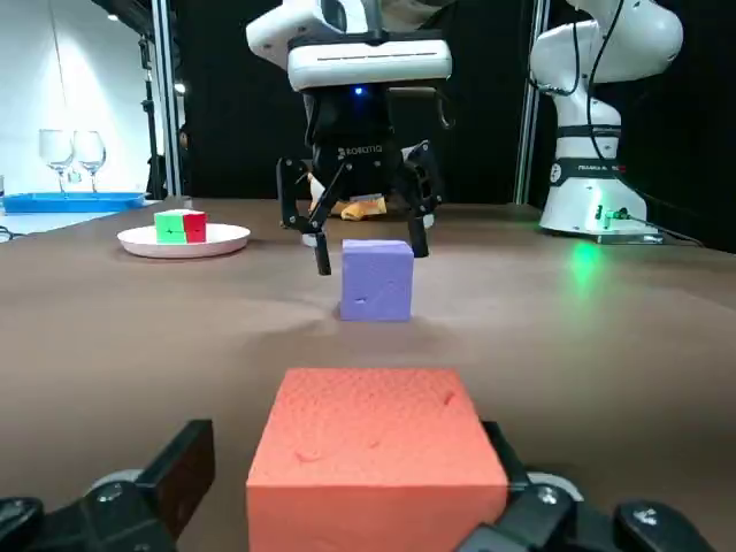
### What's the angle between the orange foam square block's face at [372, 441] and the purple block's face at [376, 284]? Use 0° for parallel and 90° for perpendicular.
88 degrees

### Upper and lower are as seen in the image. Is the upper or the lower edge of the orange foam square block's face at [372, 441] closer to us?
lower

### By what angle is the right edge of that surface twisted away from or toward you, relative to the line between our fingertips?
away by 2 degrees

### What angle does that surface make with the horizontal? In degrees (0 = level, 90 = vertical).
1 degree

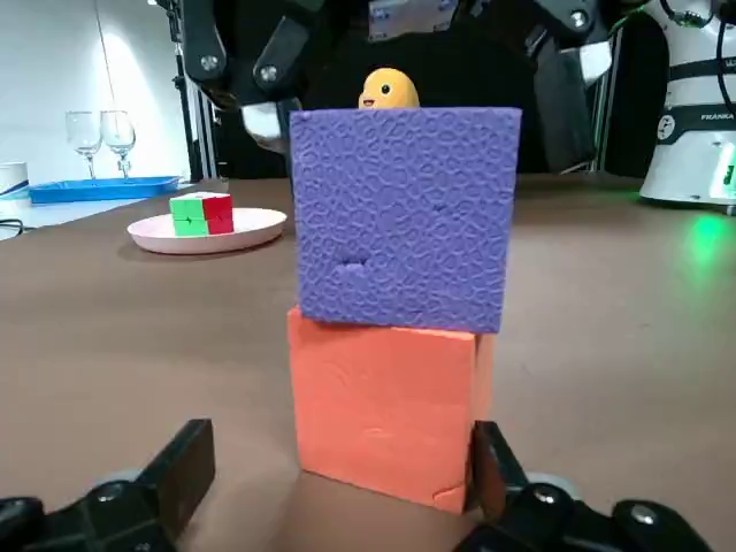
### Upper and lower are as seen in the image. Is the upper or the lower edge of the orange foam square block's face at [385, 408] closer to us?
upper

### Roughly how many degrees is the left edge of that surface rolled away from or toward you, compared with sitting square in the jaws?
away by 17 degrees

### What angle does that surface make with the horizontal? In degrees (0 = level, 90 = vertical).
89 degrees

